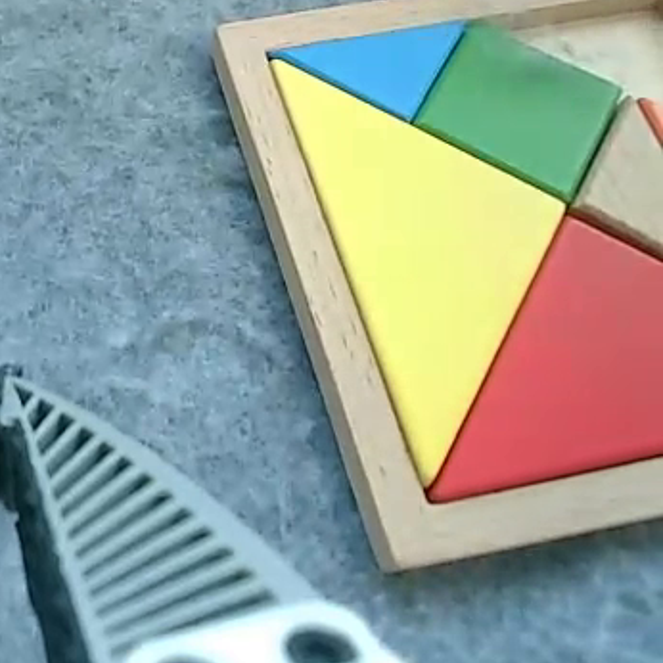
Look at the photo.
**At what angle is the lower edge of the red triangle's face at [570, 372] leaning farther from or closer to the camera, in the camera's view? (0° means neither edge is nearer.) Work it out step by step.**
Normal (right, down, forward): (0.29, -0.33, -0.90)
Result: 20 degrees closer to the camera.

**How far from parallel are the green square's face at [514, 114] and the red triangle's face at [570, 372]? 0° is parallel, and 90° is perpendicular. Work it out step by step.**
Normal (right, down, forward): (0.28, -0.36, -0.89)
Other normal: (0.29, -0.33, -0.90)
Result: 2 degrees.

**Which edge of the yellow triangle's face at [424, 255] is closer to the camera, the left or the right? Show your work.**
Normal (right, down, forward): (0.27, -0.34, -0.90)
Result: The left edge.

